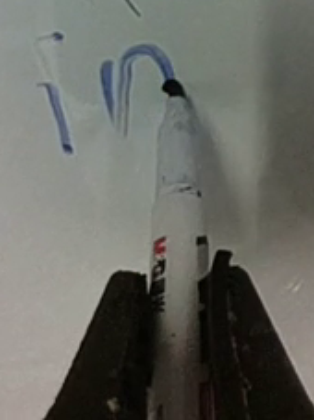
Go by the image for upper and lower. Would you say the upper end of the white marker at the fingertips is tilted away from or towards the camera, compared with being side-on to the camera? away from the camera
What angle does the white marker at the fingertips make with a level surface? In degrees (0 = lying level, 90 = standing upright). 33 degrees
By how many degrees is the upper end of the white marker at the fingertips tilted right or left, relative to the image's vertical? 0 degrees
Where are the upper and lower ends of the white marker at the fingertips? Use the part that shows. (177,80) and (177,419)
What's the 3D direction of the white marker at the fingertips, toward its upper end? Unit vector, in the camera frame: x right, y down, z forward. (0.03, -0.59, 0.80)
